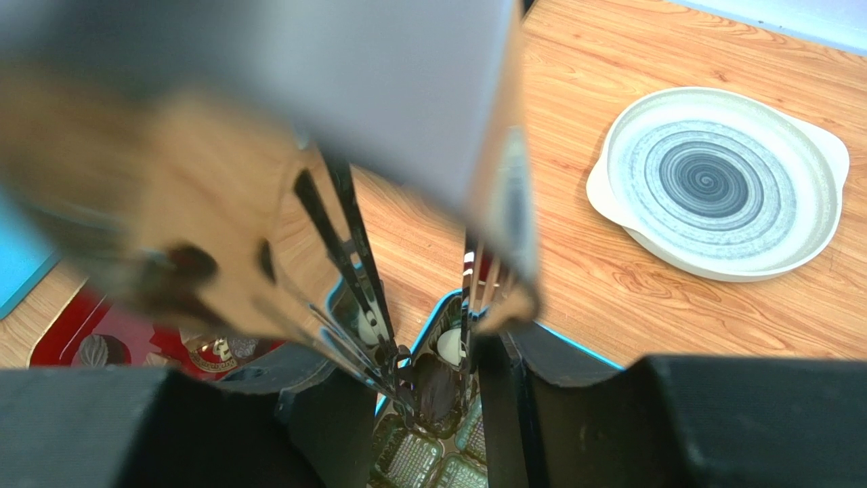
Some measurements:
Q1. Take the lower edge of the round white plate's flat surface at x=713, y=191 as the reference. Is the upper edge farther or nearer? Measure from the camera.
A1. farther

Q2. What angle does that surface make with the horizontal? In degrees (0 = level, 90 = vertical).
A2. 1 degree

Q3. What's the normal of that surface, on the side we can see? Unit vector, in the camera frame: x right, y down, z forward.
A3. [-0.04, -0.41, -0.91]

